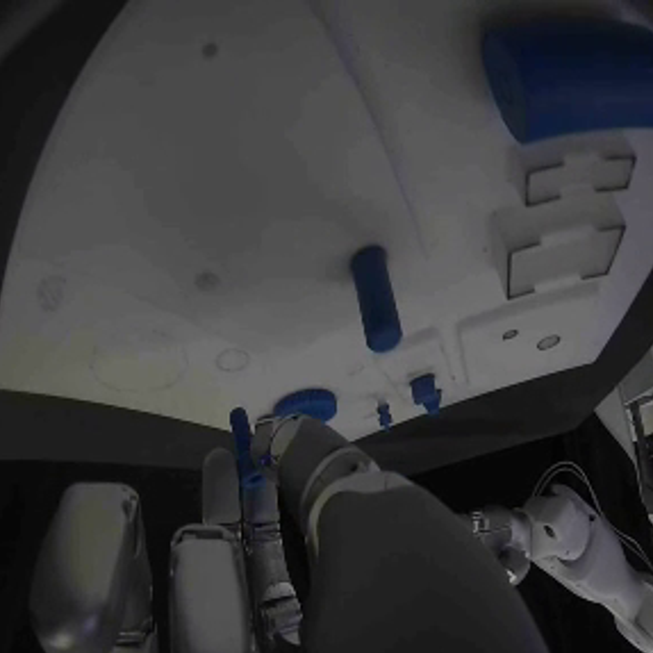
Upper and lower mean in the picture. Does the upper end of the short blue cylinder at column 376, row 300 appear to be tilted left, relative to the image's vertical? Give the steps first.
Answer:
Ends: upper column 364, row 247; lower column 387, row 351
Result: yep
